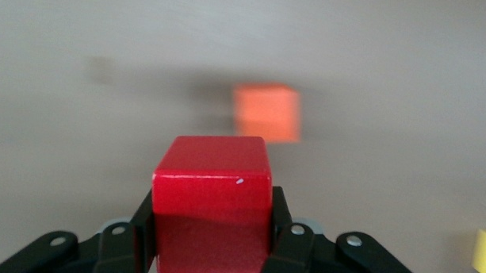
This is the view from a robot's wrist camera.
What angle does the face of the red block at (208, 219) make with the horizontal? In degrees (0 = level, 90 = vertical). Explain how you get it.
Normal (right, down, forward): x=-0.02, y=0.27, z=-0.96
Up: x=0.05, y=0.30, z=-0.95
Result: 4°
